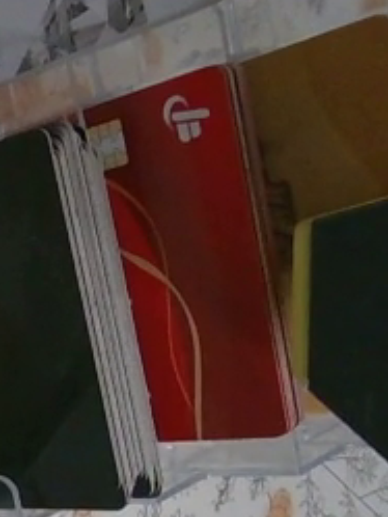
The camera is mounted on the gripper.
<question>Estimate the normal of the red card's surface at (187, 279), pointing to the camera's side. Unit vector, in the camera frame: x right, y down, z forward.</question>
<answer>x=-0.12, y=0.05, z=-0.99</answer>
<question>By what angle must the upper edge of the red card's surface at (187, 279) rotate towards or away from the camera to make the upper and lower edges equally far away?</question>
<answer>Turn it 4° away from the camera.</answer>
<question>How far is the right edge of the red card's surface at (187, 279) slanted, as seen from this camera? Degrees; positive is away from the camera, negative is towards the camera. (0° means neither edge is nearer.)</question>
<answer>-7</answer>
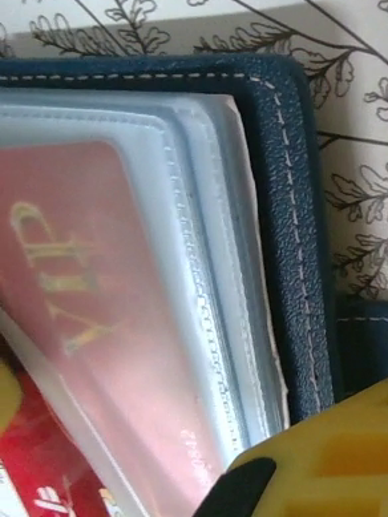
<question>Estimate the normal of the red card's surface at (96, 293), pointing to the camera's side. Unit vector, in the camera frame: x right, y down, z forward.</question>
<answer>x=-0.61, y=0.43, z=-0.66</answer>
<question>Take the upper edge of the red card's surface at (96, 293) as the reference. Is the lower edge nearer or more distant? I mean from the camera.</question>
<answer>More distant.</answer>
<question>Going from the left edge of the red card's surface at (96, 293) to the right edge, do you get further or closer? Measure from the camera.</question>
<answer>Closer.</answer>
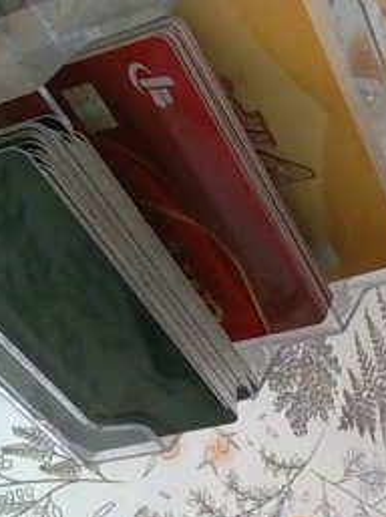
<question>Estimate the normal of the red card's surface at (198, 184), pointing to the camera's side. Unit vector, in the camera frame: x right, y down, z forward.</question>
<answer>x=-0.19, y=0.58, z=-0.79</answer>
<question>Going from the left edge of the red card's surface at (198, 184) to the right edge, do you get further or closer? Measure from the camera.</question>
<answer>Closer.</answer>
